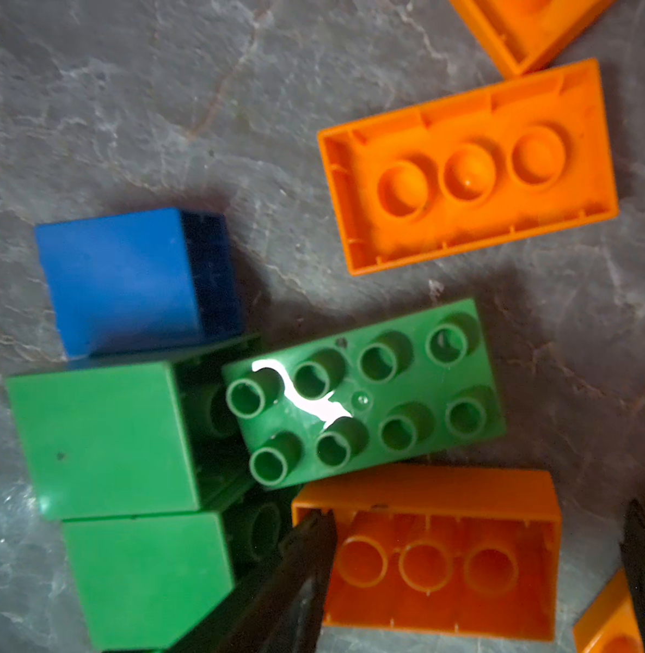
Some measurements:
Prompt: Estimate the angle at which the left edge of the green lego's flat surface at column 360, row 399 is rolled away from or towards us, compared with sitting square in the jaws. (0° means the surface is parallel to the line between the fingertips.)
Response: 4° away

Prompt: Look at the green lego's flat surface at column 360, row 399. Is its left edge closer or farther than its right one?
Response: Farther

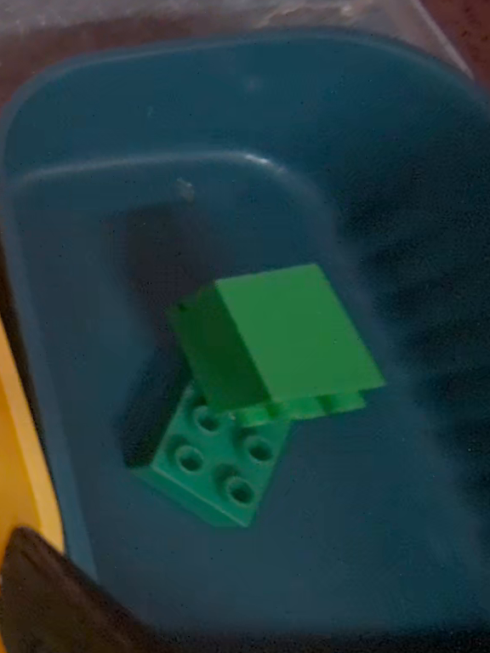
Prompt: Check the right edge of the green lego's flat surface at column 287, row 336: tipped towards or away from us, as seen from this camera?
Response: Away

